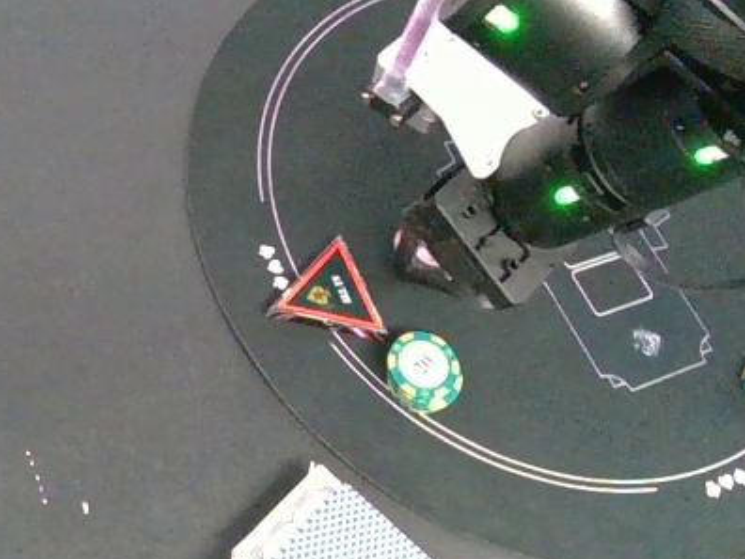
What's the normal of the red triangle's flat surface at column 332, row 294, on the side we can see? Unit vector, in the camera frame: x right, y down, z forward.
x=0.30, y=-0.48, z=-0.83
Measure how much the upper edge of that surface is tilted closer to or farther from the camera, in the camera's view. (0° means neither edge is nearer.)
Farther by 29 deg.
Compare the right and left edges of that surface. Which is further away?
Right.
